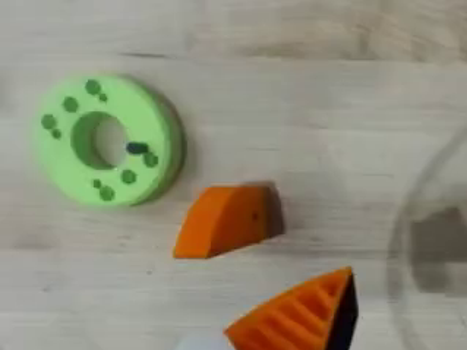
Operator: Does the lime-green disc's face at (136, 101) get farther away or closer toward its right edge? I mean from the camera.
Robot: Closer
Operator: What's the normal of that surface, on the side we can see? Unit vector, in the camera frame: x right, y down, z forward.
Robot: x=-0.40, y=0.00, z=-0.92
